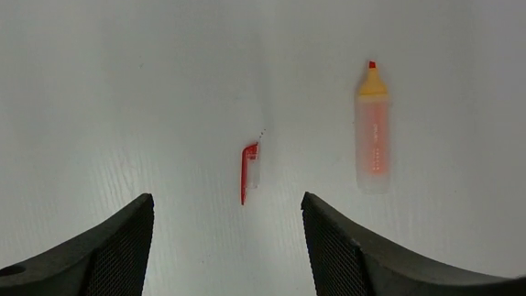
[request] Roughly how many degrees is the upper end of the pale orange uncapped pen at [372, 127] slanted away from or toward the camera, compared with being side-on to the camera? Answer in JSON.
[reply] {"direction": "toward", "degrees": 5}
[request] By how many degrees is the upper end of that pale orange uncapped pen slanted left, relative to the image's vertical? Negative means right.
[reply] 1
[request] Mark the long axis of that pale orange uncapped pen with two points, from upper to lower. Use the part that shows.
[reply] [371, 60] and [373, 192]
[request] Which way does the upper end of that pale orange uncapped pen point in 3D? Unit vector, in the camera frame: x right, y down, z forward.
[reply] x=-0.05, y=-0.99, z=-0.13
